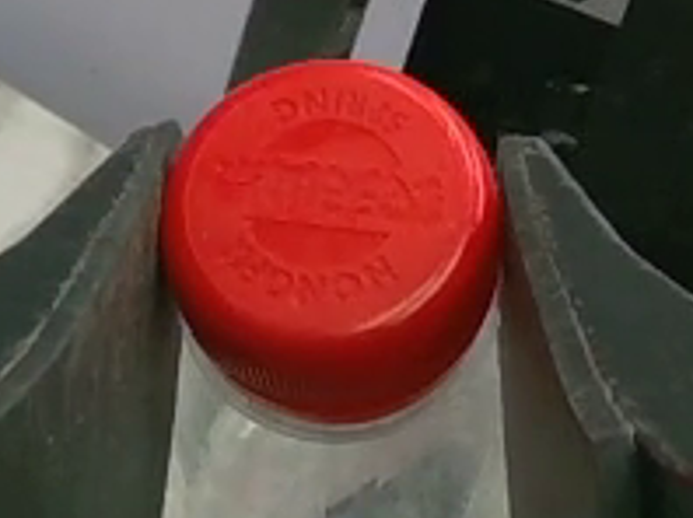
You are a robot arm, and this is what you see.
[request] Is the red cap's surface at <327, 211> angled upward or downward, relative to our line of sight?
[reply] Upward
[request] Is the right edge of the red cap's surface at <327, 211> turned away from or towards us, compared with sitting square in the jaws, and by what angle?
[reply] 0°
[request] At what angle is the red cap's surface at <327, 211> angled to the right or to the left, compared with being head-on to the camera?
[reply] To the left by 4°
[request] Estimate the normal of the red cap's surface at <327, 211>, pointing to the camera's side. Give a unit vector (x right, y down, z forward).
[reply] [-0.04, -0.44, -0.90]
